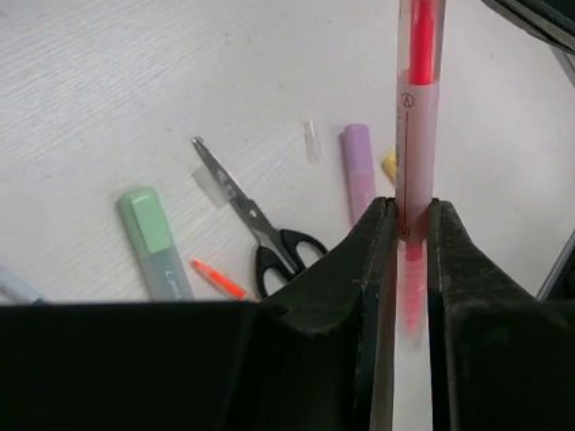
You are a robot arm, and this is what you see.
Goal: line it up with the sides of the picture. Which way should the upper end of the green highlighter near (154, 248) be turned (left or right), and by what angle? Turn it right by 21 deg.
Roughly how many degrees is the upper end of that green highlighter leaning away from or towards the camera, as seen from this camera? Towards the camera by 3 deg.
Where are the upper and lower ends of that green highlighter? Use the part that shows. (133, 190) and (176, 305)
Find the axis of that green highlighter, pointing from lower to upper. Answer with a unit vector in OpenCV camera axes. (-0.34, -0.94, -0.08)
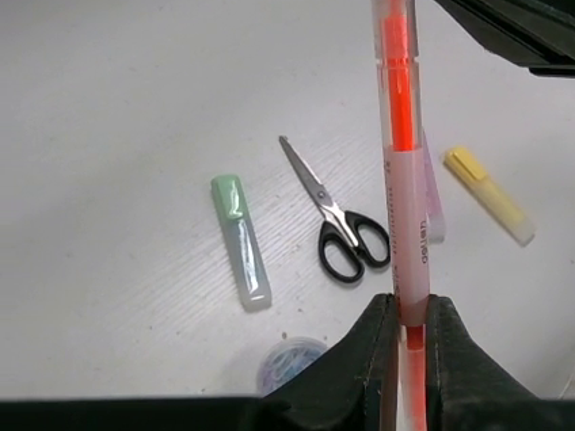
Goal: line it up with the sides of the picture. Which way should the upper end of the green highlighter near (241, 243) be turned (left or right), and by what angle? Turn it right by 16 deg.
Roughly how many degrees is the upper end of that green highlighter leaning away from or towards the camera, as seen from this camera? Away from the camera by 19 deg.
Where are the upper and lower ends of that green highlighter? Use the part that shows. (222, 175) and (260, 309)
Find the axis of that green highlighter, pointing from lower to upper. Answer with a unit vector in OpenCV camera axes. (-0.27, -0.90, 0.34)
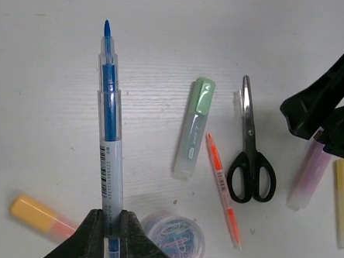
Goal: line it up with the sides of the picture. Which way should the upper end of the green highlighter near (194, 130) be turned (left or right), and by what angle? Turn it left by 14 deg.
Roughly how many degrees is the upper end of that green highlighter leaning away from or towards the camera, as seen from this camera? Away from the camera by 15 deg.
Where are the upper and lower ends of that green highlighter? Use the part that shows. (207, 78) and (181, 178)
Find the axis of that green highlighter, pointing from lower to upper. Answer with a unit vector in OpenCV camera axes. (0.24, -0.94, 0.24)
